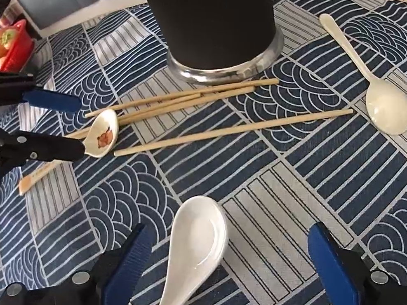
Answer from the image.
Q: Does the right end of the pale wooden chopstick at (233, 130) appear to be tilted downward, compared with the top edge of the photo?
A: nope
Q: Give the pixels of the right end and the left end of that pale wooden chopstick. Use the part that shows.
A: (353, 110) and (114, 154)
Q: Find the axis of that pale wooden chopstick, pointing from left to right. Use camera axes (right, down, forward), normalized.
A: [0.96, -0.17, -0.22]
